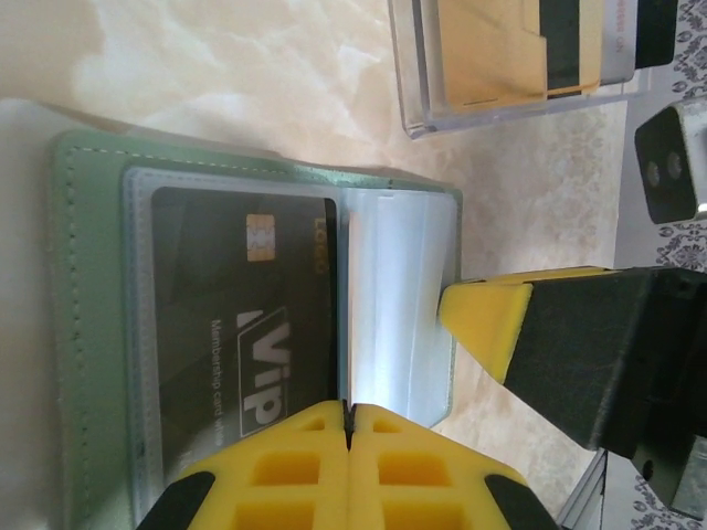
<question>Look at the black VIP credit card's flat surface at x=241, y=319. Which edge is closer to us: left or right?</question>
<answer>Left.</answer>
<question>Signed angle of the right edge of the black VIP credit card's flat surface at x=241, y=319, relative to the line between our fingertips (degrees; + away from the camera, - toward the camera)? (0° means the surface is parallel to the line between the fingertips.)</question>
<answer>48</answer>
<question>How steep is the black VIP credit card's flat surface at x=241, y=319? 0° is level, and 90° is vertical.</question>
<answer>1 degree.</answer>
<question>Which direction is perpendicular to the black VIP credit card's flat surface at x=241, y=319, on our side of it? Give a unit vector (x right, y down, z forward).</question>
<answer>(0.75, 0.07, -0.66)</answer>
